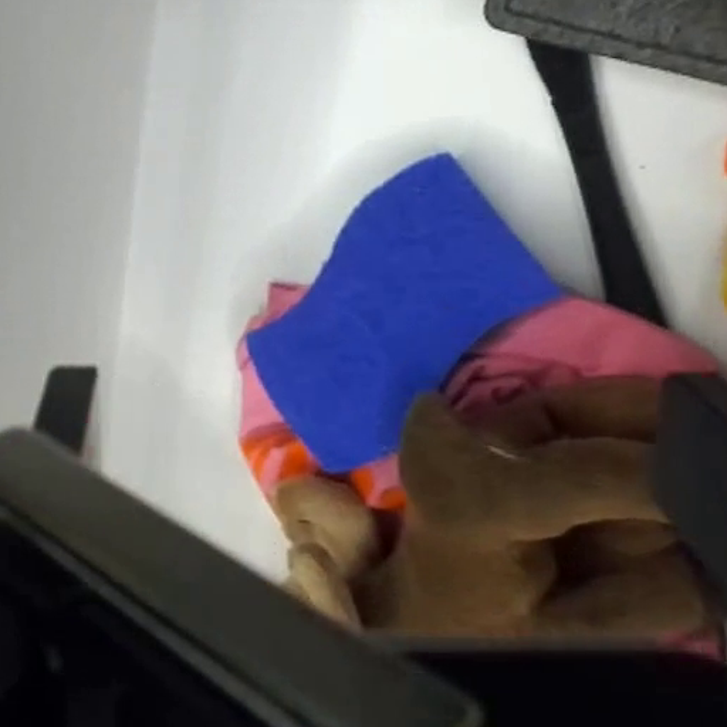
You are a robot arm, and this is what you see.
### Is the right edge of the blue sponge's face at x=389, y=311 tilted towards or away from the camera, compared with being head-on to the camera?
Towards the camera.

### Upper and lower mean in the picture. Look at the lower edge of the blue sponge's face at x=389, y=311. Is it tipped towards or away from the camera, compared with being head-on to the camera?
Away from the camera.

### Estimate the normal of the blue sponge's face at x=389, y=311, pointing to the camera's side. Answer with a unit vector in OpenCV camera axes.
[-0.25, 0.19, -0.95]

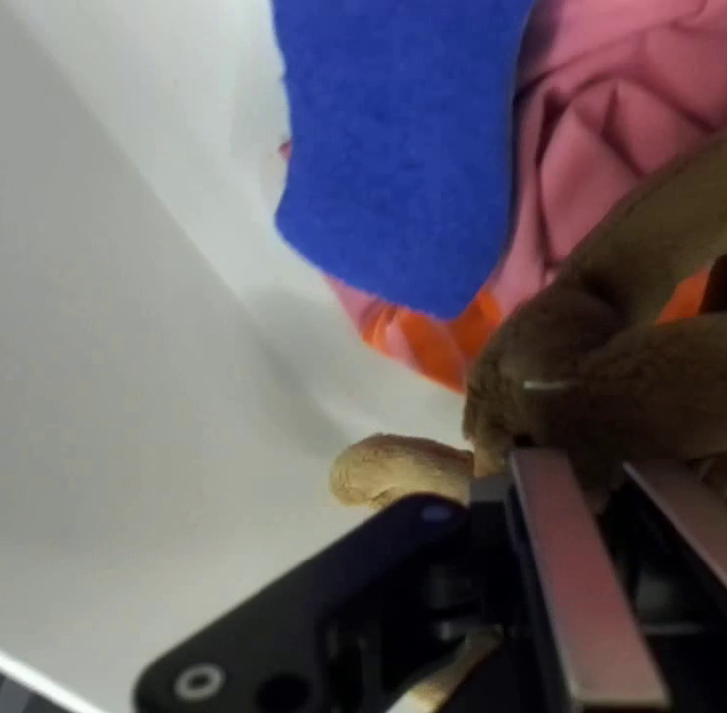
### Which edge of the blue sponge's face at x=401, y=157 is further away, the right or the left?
The left edge.

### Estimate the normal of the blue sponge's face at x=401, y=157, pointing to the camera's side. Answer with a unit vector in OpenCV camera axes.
[-0.38, 0.54, -0.75]

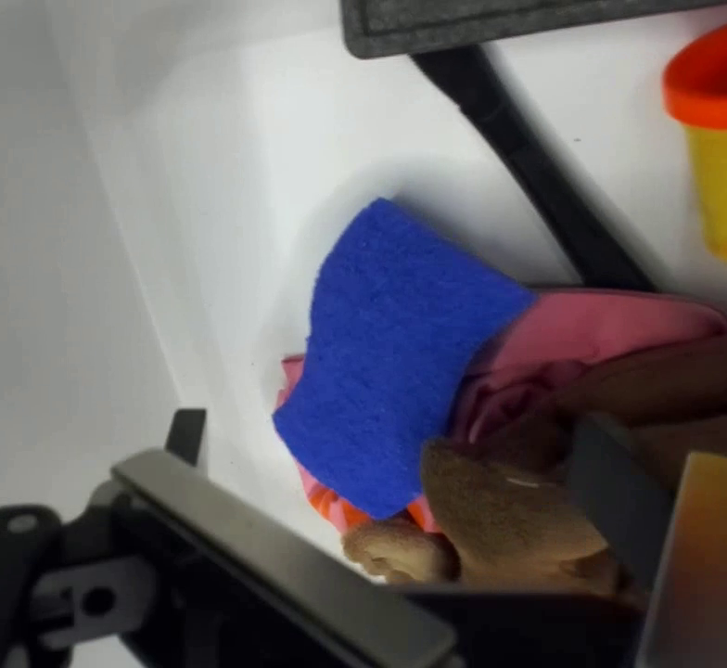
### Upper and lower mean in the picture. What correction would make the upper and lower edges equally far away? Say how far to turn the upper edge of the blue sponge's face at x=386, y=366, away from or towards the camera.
Turn it 20° away from the camera.

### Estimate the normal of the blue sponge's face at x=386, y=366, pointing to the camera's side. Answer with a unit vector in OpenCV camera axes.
[-0.35, 0.28, -0.89]

